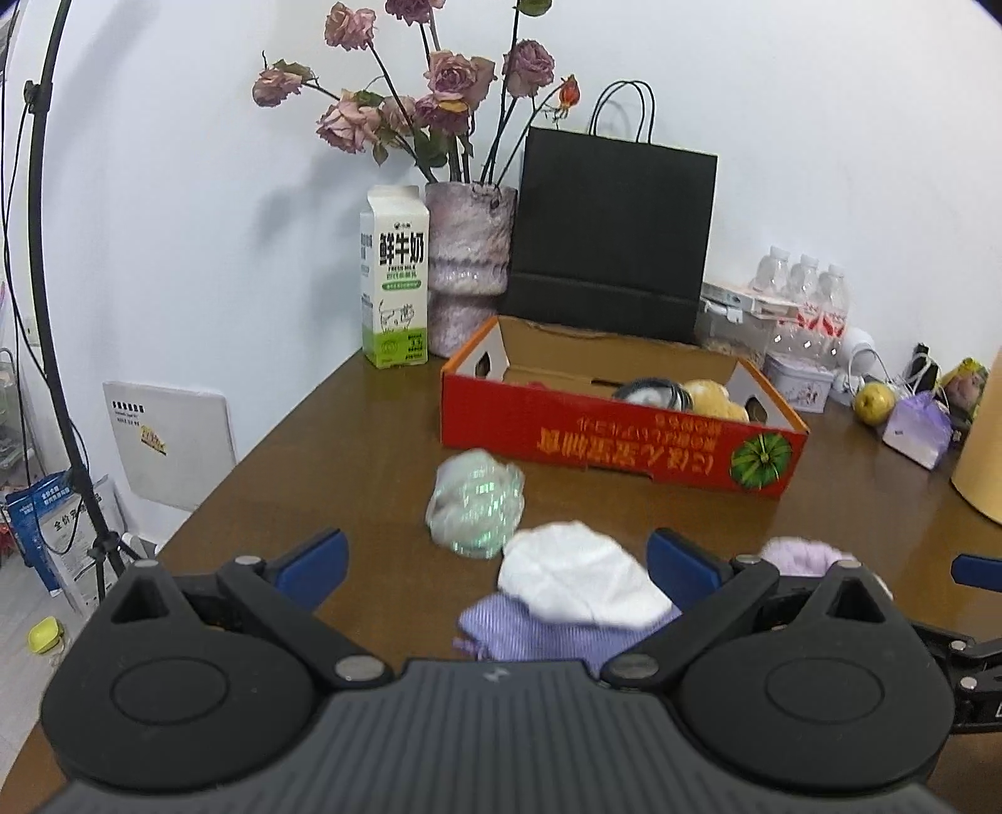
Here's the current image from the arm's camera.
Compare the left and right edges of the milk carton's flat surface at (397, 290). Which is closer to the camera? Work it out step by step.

Normal (right, down, forward): [0.50, 0.38, -0.78]
Result: left

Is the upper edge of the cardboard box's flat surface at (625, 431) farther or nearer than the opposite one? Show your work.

Normal (right, down, forward): [-0.19, 0.43, -0.88]
Result: nearer

